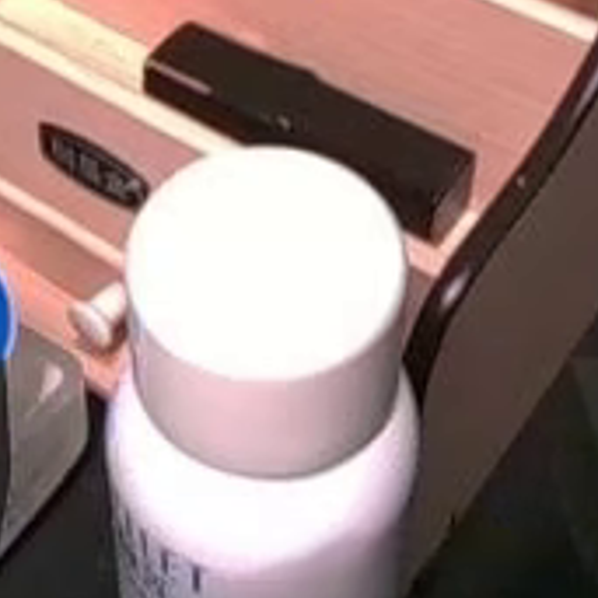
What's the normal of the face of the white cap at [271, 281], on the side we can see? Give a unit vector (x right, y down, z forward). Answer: [0.01, -0.50, -0.86]
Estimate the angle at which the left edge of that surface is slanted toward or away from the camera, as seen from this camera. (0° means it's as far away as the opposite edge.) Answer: 0 degrees
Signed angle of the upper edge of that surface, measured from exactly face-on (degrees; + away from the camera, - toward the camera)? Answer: 31
